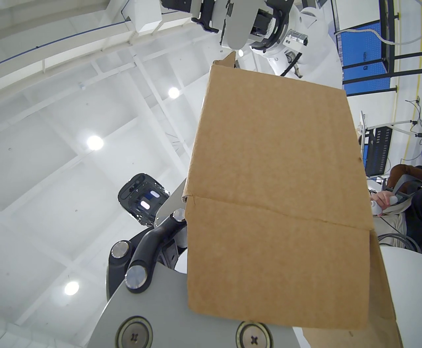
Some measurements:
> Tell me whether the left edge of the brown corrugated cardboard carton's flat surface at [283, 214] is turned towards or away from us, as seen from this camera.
towards us
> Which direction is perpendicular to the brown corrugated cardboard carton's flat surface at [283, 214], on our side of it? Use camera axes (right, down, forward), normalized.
x=0.08, y=-0.28, z=-0.96
